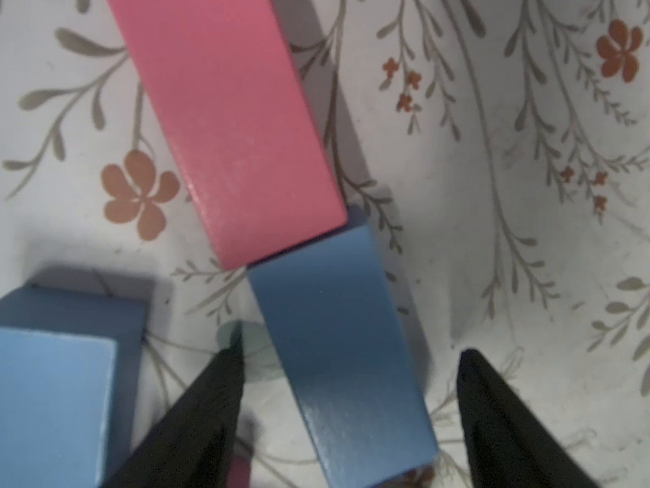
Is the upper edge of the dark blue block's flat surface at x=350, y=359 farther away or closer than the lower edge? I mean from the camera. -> Closer.
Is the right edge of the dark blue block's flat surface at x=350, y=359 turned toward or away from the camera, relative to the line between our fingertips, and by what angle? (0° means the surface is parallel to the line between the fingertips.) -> 6 deg away.
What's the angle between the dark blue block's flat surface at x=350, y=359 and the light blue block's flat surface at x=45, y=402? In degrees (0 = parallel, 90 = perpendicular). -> 3 deg.
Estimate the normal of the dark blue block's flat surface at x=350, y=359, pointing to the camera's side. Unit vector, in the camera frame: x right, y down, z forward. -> x=0.04, y=0.37, z=-0.93
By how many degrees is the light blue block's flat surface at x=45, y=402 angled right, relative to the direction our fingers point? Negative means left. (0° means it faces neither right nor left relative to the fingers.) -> 8
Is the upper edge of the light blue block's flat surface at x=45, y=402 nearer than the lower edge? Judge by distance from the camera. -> Yes.
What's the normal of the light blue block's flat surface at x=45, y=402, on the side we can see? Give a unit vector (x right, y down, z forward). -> x=0.08, y=0.37, z=-0.93
